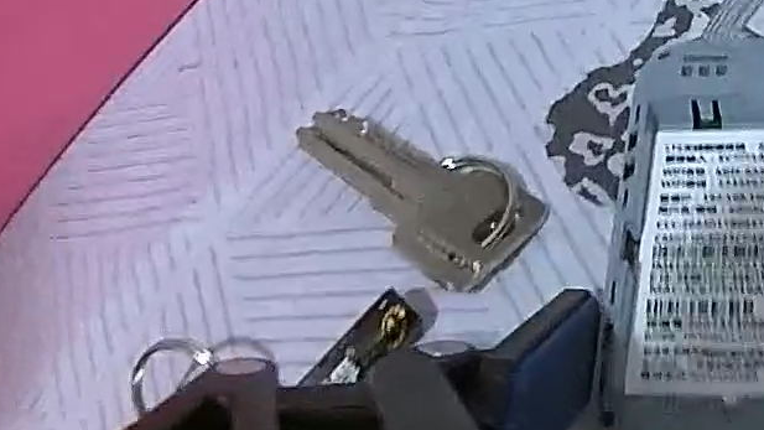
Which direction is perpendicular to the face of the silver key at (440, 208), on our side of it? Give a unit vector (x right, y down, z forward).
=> x=-0.35, y=-0.60, z=-0.72
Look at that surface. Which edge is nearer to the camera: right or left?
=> right
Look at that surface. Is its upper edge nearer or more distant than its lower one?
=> more distant
